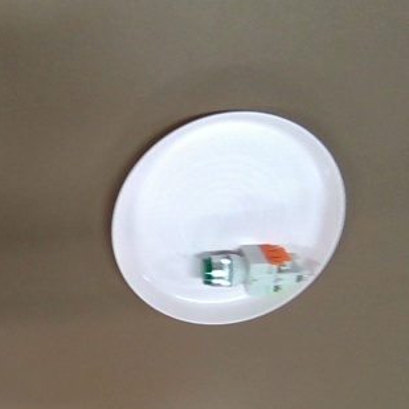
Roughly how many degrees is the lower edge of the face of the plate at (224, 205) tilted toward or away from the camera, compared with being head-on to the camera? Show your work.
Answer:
Normal (right, down, forward): [0.17, 0.34, -0.92]
Result: Away by 21 degrees.
